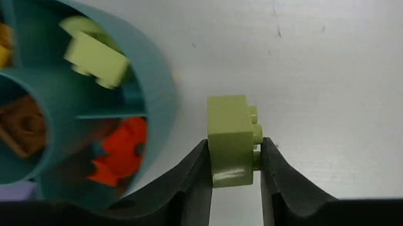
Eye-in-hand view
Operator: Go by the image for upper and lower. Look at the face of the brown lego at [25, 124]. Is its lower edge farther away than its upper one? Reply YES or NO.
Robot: NO
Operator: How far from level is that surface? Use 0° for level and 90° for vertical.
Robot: 45 degrees.
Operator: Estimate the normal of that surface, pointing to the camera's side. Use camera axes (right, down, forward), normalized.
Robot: x=0.44, y=-0.25, z=-0.86
